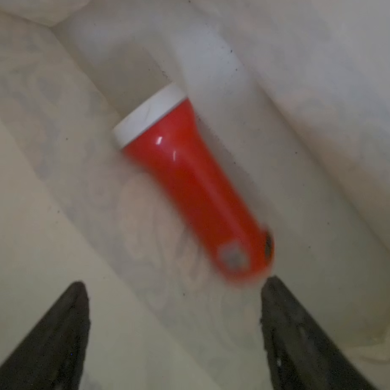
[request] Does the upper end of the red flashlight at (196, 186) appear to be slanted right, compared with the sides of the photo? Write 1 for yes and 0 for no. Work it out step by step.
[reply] Ends: upper (140, 105); lower (261, 279)
Result: 0
